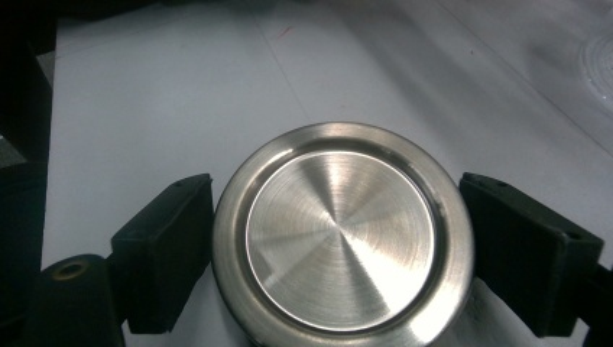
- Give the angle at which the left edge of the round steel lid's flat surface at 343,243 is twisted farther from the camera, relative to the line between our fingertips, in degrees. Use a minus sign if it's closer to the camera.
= 5
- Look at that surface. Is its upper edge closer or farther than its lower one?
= farther
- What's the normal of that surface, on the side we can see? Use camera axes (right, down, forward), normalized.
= x=-0.08, y=-0.50, z=-0.86
